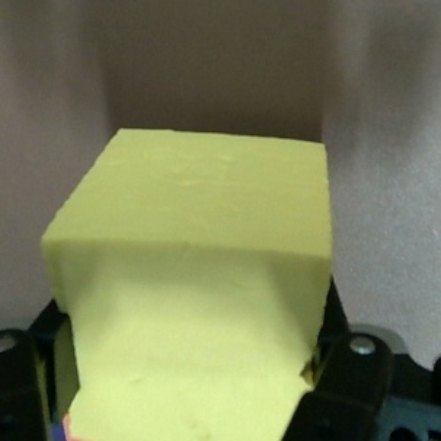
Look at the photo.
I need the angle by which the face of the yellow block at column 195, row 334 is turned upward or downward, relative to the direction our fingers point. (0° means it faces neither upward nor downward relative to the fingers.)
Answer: down by 14 deg
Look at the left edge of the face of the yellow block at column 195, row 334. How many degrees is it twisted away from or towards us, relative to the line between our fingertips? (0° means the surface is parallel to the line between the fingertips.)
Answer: away by 5 deg
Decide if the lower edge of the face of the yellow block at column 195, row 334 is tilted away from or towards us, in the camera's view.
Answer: away
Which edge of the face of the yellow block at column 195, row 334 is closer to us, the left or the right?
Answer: right
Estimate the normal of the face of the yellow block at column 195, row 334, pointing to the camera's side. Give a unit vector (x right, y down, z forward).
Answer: (-0.12, 0.52, -0.84)
